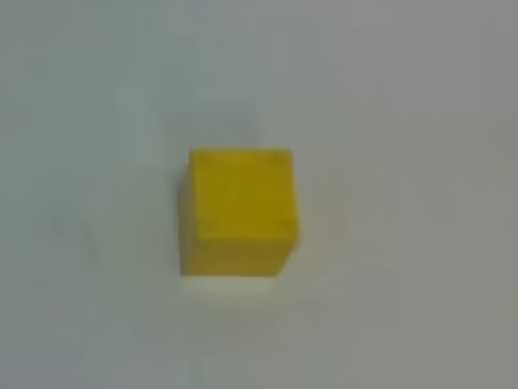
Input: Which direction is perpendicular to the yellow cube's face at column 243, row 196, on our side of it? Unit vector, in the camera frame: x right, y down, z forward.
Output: [0.18, -0.45, -0.88]
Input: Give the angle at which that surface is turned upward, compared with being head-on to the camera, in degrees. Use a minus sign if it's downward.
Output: 27
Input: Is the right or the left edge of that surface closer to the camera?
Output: left
